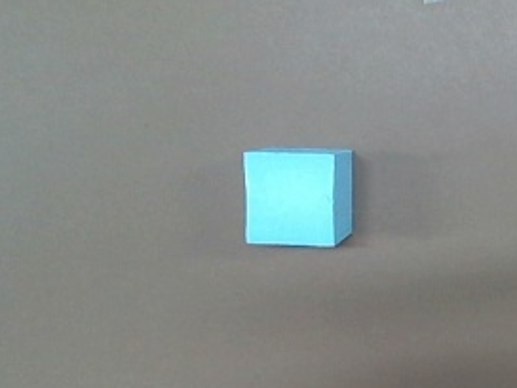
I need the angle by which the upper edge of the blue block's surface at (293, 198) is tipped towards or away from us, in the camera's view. Towards us by 6 deg
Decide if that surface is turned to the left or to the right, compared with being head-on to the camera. To the left
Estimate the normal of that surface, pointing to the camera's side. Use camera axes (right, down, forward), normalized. (-0.32, 0.09, -0.94)
